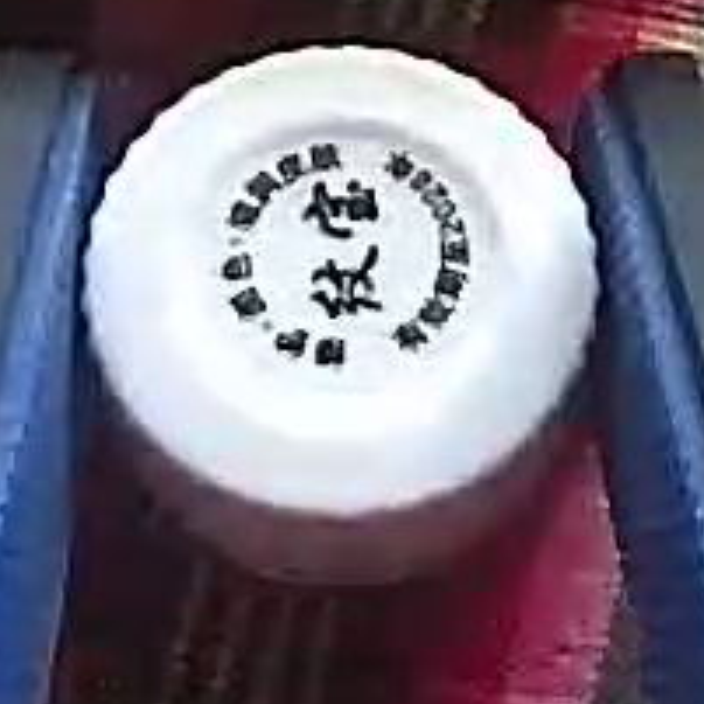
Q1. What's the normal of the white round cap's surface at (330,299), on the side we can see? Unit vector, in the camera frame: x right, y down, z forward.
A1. x=0.00, y=-0.32, z=-0.95

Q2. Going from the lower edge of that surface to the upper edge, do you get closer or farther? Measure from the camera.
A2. Farther.

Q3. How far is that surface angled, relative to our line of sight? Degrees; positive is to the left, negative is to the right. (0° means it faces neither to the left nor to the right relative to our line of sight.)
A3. 0

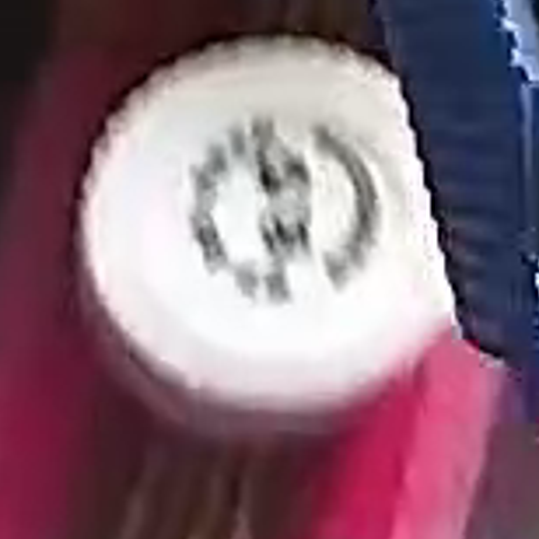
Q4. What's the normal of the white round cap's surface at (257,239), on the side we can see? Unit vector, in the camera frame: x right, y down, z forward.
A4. x=0.08, y=-0.26, z=-0.96

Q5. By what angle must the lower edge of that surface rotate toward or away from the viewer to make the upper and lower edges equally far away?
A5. Turn it away from the viewer by 16 degrees.

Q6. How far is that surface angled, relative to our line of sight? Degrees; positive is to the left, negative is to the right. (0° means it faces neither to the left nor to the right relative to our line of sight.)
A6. -5

